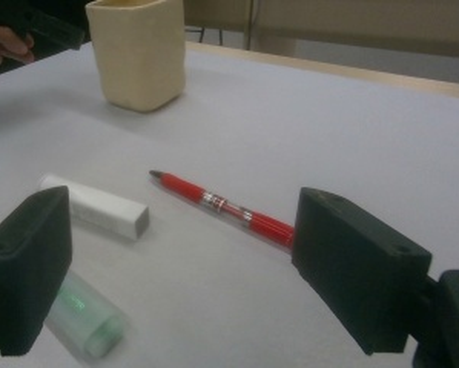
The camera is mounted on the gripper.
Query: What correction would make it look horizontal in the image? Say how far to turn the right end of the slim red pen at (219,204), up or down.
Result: turn it 25 deg up
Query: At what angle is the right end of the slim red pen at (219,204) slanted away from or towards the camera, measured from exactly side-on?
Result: 25 deg towards
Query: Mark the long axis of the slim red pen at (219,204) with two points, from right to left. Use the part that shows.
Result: (295,238) and (151,172)
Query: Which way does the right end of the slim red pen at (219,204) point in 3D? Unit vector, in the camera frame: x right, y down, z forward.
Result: x=0.85, y=0.36, z=-0.40
